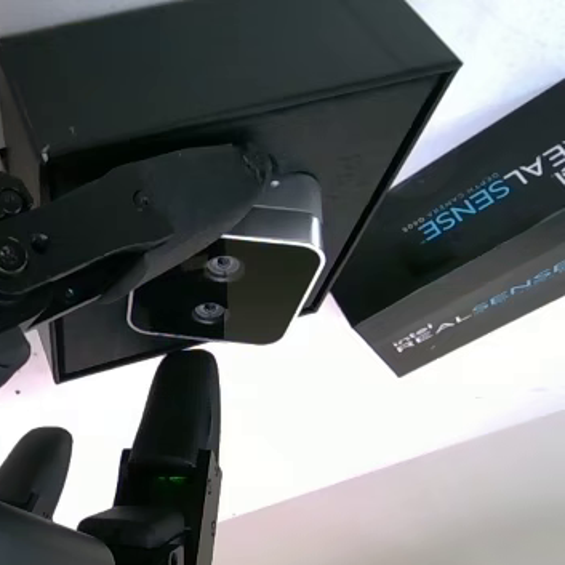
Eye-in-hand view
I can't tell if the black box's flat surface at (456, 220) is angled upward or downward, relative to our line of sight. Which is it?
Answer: Upward.
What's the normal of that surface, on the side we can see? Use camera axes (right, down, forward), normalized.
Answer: (-0.29, -0.28, -0.92)
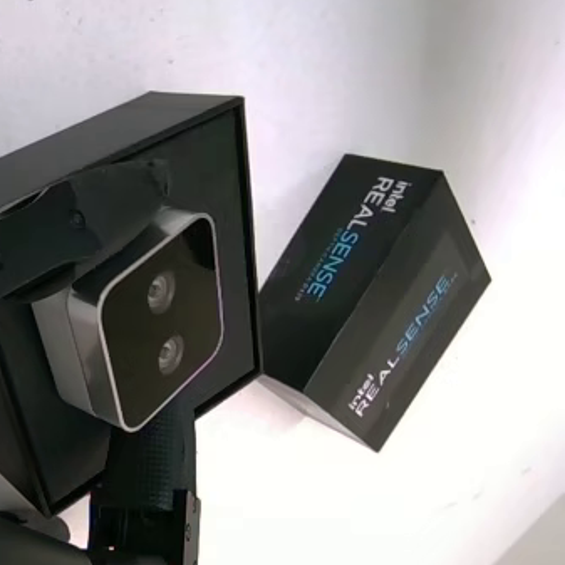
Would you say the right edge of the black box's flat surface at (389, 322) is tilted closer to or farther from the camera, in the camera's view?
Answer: Farther from the camera.
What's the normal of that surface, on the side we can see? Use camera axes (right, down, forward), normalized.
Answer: (0.77, 0.31, -0.57)
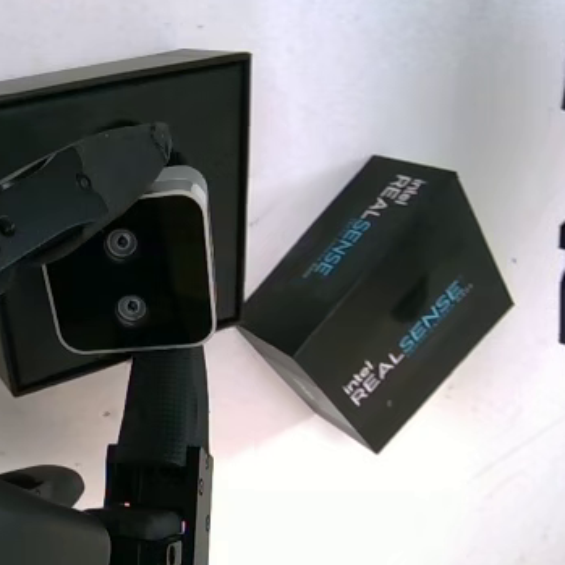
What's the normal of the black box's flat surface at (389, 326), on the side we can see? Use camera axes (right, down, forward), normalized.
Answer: (0.64, 0.33, -0.70)
